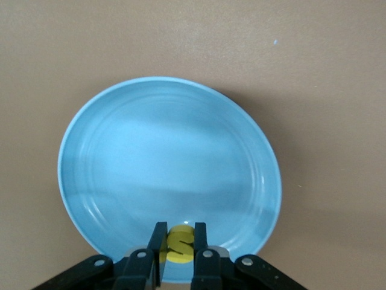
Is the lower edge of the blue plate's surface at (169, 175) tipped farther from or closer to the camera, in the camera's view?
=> Farther.
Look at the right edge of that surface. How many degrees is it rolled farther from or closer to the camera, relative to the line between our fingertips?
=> 6° closer.
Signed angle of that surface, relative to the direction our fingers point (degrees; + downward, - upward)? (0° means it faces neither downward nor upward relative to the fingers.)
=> 13
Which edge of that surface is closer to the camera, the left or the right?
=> Right.
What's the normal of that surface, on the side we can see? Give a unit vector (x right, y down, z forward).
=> x=-0.11, y=0.29, z=-0.95
